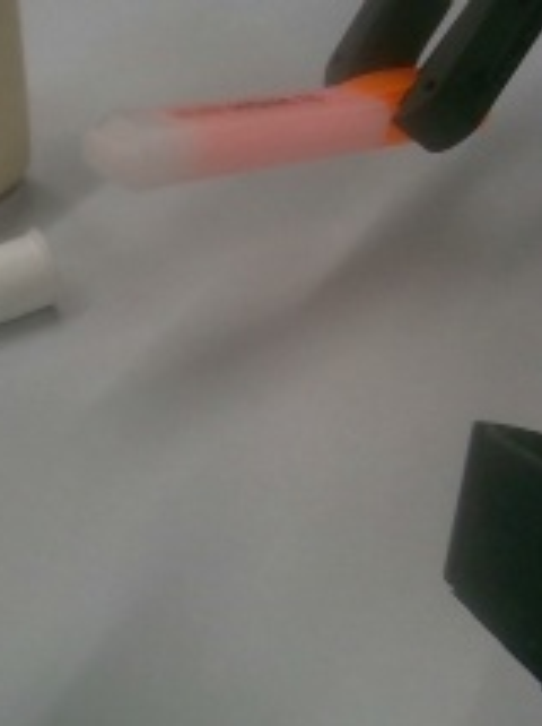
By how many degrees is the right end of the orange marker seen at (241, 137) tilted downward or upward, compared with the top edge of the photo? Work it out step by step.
Ends: right (415, 111); left (86, 160)
Result: up by 8°
